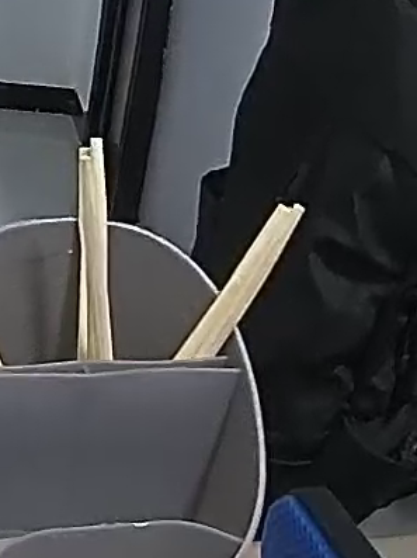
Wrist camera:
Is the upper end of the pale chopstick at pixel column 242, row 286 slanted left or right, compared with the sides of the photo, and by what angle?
right by 33°
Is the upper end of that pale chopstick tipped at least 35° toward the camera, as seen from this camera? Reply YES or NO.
NO
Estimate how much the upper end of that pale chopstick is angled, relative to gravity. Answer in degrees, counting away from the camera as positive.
7
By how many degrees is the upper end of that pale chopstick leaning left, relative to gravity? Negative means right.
-17
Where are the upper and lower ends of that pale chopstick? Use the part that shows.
column 296, row 202 and column 187, row 368
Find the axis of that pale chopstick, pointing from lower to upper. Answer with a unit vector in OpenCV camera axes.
(0.53, -0.80, -0.28)
